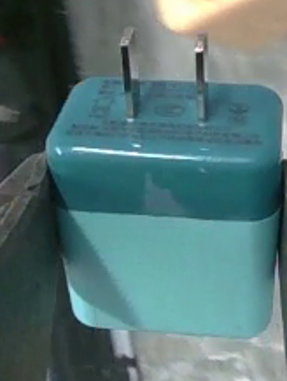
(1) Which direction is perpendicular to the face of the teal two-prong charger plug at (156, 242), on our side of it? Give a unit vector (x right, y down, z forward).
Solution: [-0.18, 0.64, -0.74]
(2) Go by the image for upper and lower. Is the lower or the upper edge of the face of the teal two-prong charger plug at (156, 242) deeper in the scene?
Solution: The lower edge
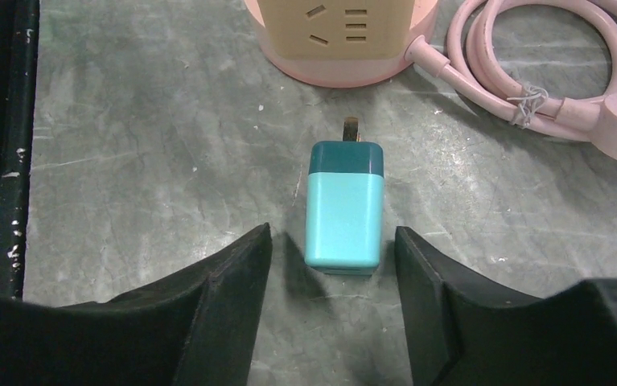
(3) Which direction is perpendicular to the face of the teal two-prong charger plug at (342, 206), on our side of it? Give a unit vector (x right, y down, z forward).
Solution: [-0.14, -0.28, -0.95]
